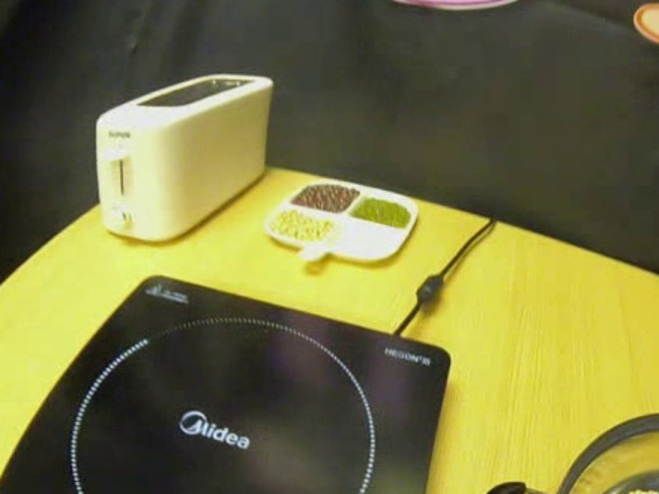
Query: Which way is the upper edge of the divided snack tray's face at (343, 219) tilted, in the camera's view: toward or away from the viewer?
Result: Away.
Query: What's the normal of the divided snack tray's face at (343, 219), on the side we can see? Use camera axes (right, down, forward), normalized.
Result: (0.06, -0.82, -0.57)
